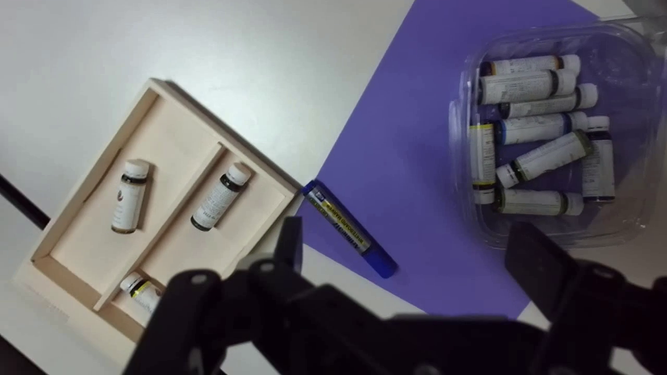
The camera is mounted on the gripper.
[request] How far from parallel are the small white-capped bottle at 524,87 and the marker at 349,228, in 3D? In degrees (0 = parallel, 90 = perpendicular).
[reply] 54 degrees
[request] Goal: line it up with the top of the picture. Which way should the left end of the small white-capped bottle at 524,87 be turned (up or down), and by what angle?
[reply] turn it up by 6 degrees
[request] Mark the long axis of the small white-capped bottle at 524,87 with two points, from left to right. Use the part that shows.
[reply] 477,92 and 575,81
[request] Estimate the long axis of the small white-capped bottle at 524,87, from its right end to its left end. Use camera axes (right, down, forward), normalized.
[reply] x=-0.99, y=0.09, z=0.10
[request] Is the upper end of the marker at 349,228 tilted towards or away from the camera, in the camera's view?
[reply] towards the camera
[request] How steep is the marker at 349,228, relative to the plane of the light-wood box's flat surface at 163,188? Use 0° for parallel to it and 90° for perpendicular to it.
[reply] 2 degrees
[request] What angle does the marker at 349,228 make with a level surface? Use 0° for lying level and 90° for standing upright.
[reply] 2 degrees
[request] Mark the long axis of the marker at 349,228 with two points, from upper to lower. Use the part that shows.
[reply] 308,183 and 392,275
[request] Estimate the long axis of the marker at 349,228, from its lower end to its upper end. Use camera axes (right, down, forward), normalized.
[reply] x=-0.67, y=-0.74, z=-0.11
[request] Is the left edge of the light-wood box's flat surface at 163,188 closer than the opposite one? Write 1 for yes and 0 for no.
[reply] 0
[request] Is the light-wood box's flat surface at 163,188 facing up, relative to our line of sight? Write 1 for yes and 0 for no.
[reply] 0
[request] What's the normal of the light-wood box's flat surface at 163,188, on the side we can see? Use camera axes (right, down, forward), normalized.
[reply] x=-0.10, y=0.20, z=-0.98
